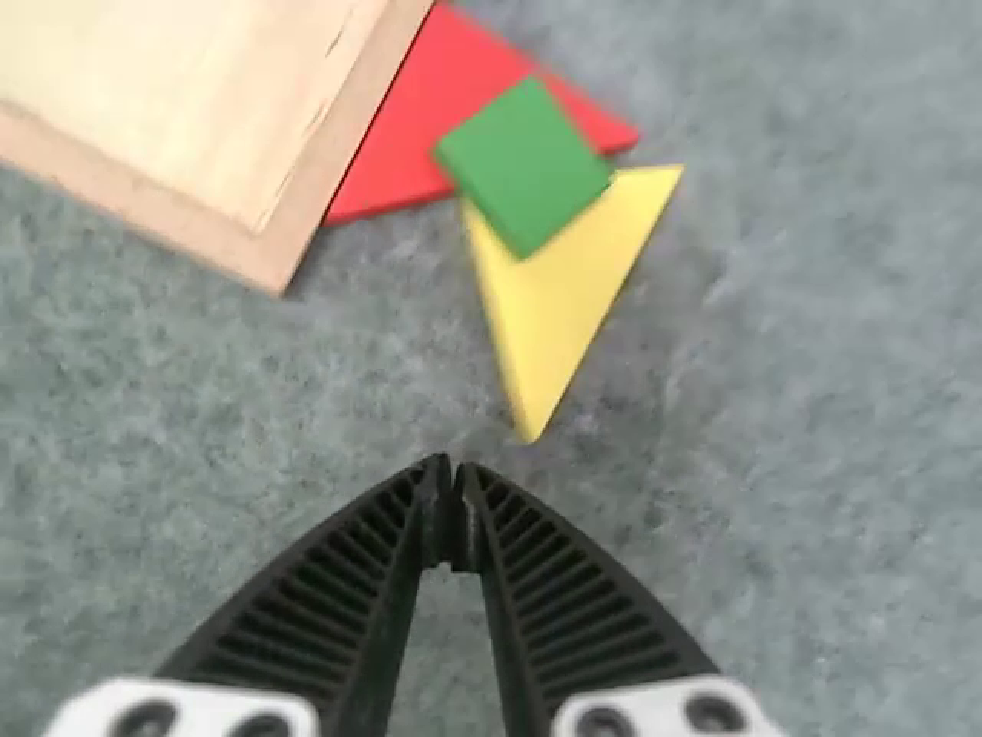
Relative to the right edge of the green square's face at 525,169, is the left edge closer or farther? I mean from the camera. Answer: Closer
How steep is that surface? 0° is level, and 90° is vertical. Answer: 3 deg
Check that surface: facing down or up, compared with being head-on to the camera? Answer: Up
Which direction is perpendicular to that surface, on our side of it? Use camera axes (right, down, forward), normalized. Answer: (0.34, -0.12, -0.93)
